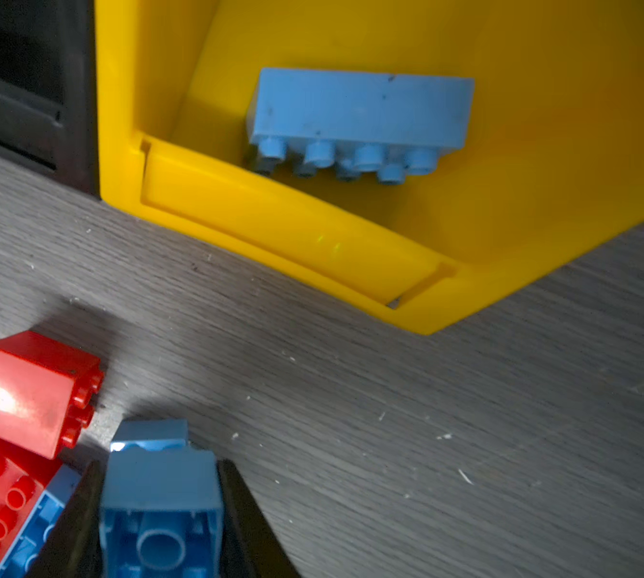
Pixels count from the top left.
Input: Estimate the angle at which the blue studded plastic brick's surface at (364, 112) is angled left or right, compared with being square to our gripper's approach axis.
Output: 5 degrees left.
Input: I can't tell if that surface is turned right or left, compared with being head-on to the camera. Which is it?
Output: Right.
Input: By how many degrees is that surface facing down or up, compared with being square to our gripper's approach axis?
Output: 20 degrees up.
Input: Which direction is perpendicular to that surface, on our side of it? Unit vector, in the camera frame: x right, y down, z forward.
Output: [0.34, 0.11, -0.93]
